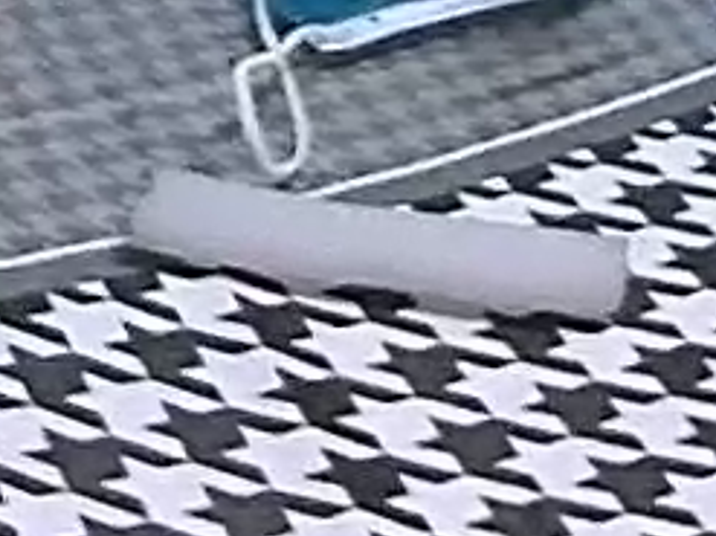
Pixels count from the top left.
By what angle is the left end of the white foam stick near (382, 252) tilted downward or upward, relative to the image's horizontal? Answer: 8 degrees upward
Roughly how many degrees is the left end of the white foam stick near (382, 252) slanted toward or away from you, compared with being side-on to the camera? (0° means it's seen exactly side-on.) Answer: 5 degrees toward me
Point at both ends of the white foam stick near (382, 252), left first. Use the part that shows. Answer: (135, 209) and (630, 280)
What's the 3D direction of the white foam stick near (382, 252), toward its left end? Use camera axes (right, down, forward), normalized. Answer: x=-0.98, y=-0.19, z=-0.07
